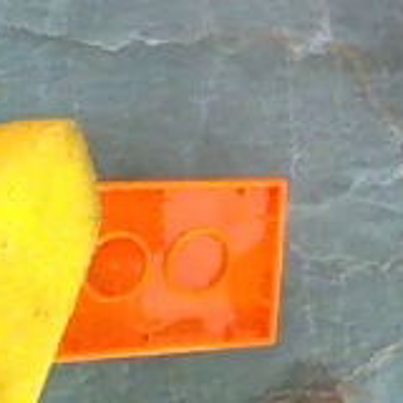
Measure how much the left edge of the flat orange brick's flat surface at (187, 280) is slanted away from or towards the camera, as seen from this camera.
7 degrees towards the camera
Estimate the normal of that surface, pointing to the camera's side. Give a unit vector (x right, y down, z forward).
x=0.13, y=-0.01, z=-0.99
